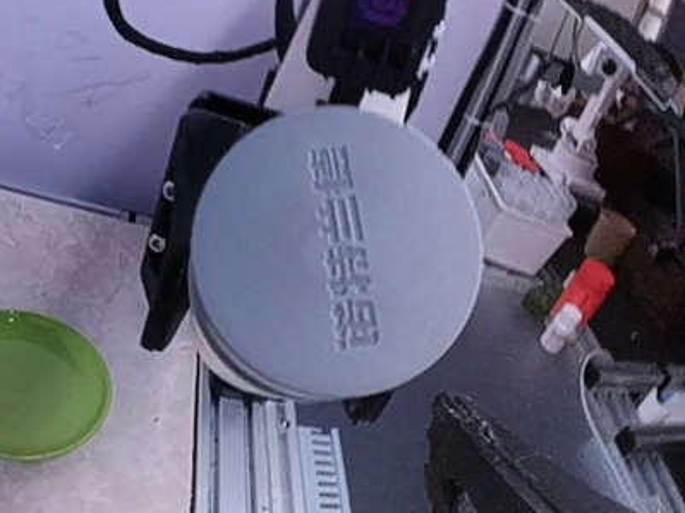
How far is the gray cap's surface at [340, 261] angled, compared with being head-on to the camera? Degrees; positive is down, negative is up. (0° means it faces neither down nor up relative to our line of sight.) -9
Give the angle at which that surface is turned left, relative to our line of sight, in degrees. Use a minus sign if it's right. -13
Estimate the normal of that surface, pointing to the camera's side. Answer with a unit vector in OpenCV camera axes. [0.22, -0.16, -0.96]
